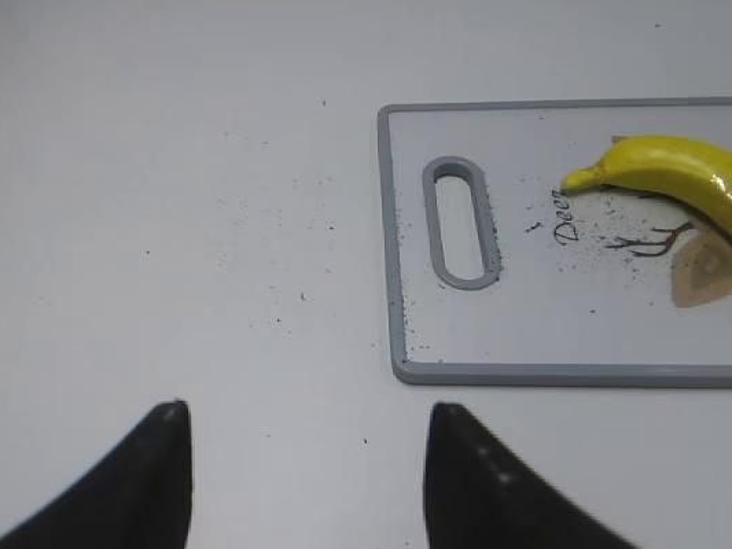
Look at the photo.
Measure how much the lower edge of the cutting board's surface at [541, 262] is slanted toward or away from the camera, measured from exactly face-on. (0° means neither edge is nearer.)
toward the camera by 40°

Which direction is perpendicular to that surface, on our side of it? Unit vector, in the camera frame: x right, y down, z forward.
(0.03, -0.61, -0.79)

